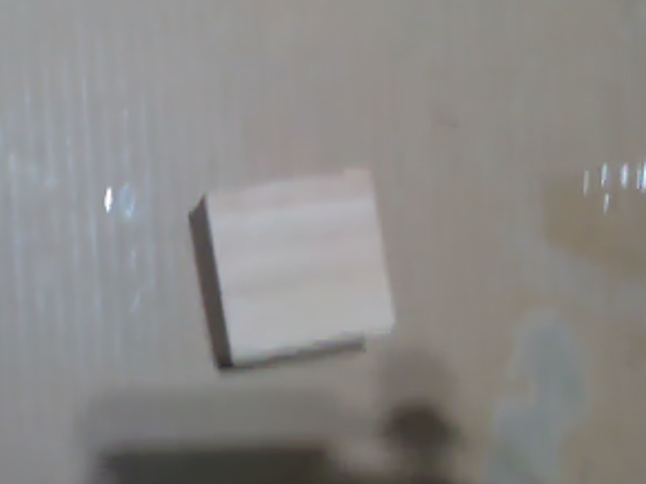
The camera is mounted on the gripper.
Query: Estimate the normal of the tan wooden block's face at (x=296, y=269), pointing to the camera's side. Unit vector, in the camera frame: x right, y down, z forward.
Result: (0.23, -0.05, -0.97)
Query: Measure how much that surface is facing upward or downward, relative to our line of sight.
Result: up by 1°
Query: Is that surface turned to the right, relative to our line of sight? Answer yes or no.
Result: yes
